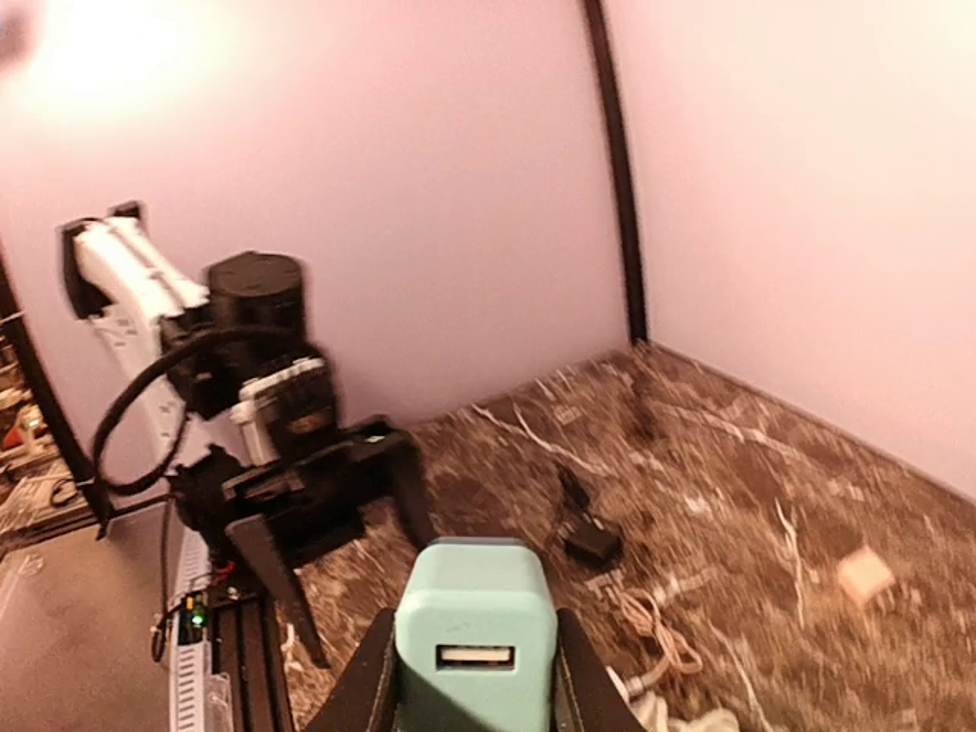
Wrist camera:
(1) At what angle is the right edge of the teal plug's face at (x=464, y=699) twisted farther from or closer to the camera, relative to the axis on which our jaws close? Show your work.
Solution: Normal (right, down, forward): (0.03, -0.01, -1.00)
Line between the fingertips: (1.00, -0.01, 0.02)
Result: 0 deg
